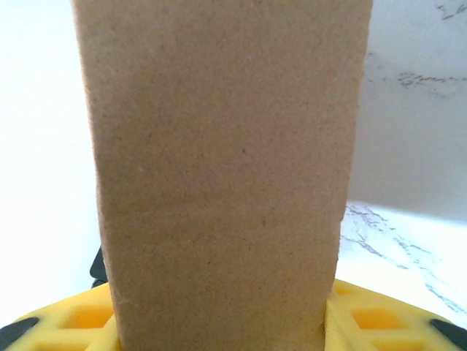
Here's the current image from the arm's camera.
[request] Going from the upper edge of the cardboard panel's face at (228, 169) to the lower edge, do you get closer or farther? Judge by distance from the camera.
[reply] farther
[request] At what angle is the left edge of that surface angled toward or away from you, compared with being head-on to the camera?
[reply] toward me by 9°
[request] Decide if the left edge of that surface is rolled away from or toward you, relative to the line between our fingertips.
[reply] toward me
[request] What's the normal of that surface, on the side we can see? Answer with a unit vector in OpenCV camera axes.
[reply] x=0.16, y=0.25, z=-0.95
